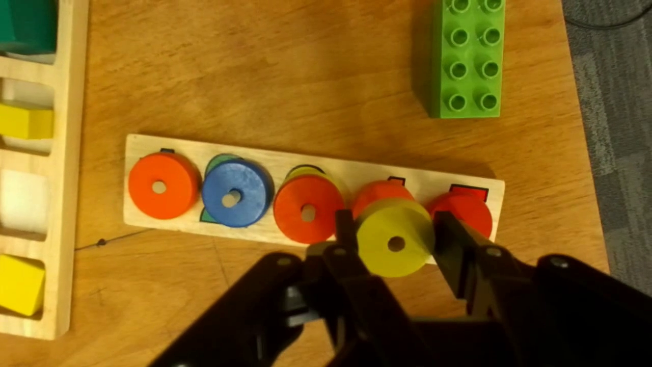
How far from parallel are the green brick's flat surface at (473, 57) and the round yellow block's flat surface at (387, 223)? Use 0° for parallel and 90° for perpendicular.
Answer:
5 degrees
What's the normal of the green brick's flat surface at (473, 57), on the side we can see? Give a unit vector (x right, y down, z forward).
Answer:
(-0.02, 0.14, -0.99)
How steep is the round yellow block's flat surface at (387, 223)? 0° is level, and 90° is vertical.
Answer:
4 degrees
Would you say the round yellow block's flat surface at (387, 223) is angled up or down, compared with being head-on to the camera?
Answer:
down
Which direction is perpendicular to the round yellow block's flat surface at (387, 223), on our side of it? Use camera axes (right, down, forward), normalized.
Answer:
(-0.04, 0.22, -0.98)
